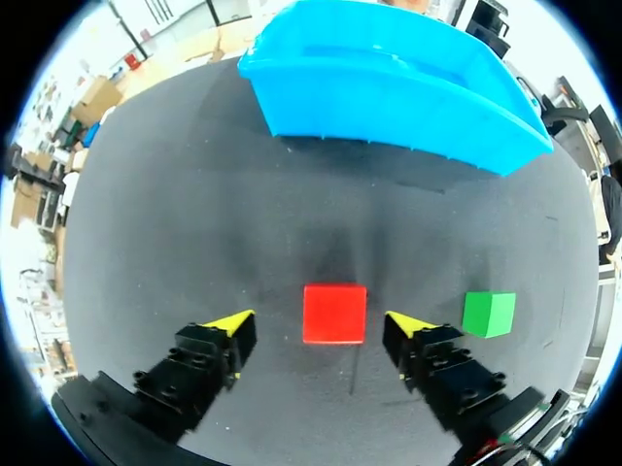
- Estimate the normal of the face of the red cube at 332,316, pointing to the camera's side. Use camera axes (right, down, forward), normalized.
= [-0.08, -0.18, -0.98]
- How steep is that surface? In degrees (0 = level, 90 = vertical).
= 1°
